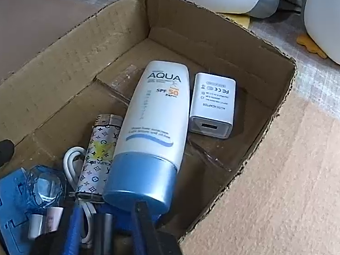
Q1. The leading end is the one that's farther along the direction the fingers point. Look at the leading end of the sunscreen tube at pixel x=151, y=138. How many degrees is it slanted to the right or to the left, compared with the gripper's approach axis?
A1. 19 degrees right

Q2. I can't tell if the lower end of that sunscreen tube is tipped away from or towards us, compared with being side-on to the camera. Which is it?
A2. towards

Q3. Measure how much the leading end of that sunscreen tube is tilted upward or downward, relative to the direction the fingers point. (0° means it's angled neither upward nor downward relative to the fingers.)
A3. 38 degrees up

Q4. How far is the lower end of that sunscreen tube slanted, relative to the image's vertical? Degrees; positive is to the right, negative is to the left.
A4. -12

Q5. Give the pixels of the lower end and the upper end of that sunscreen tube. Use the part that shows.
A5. x=134, y=215 and x=166, y=60

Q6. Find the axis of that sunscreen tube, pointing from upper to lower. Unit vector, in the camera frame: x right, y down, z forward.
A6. x=-0.12, y=0.75, z=-0.65

